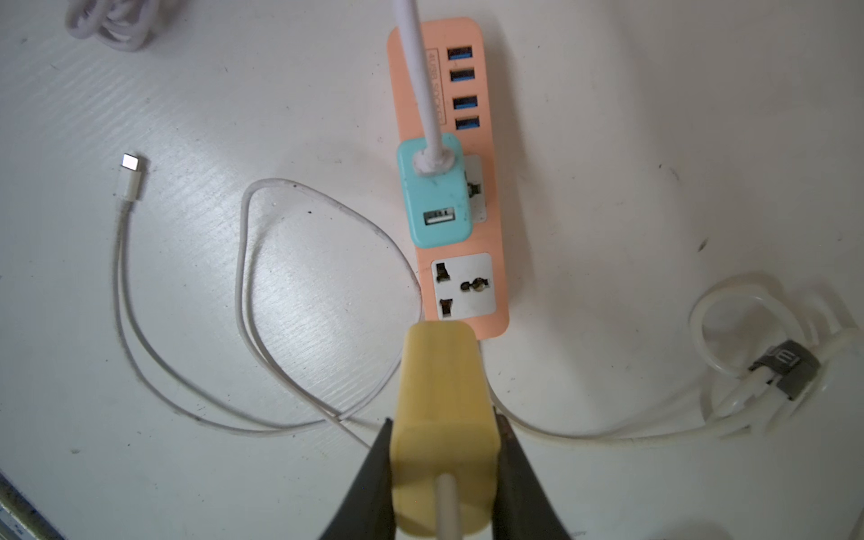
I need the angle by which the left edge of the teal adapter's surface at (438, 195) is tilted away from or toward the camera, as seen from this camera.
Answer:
3° toward the camera.
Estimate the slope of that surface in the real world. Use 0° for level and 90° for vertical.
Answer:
3°.
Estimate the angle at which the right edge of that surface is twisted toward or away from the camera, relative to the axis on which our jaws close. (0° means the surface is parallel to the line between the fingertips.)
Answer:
3° away from the camera.
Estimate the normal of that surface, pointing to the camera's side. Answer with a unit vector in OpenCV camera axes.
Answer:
(0.03, 0.24, -0.97)
